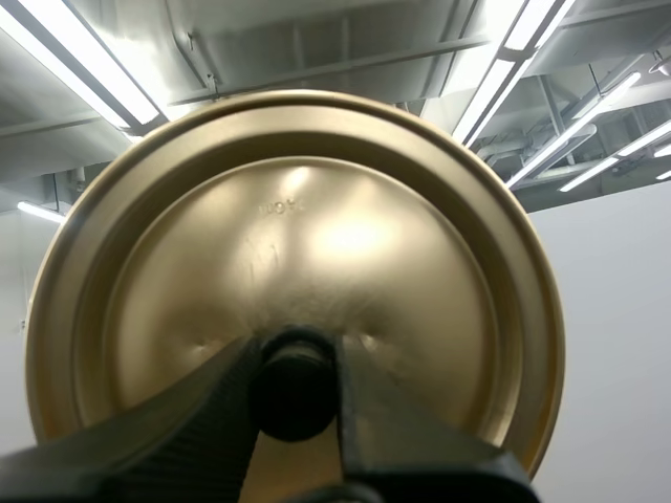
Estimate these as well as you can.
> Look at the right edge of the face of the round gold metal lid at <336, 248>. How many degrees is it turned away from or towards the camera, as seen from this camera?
away from the camera by 1°
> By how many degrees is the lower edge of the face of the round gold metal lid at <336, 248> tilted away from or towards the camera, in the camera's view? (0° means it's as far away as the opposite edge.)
towards the camera by 1°
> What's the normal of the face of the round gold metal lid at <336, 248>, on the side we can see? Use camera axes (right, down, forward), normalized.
[0.01, -0.02, -1.00]
